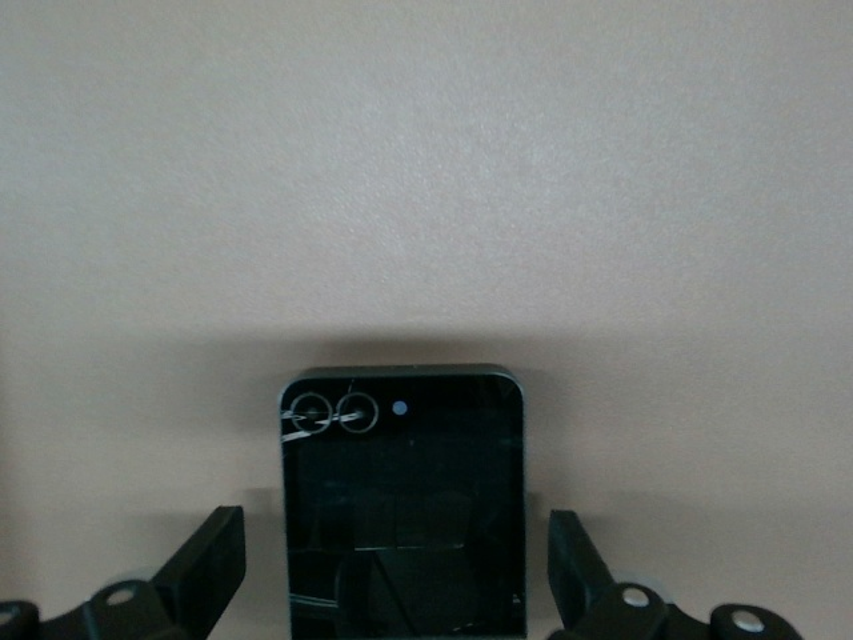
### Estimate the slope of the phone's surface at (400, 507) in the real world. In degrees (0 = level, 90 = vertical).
2°.

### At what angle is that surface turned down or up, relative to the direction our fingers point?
2° up.

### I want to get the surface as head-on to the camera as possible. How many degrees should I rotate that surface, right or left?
Turn it 3° right.

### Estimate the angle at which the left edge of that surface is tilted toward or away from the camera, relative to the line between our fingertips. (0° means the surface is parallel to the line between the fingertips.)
1° toward the camera.

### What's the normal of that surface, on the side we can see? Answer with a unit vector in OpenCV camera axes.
[0.00, 0.04, -1.00]

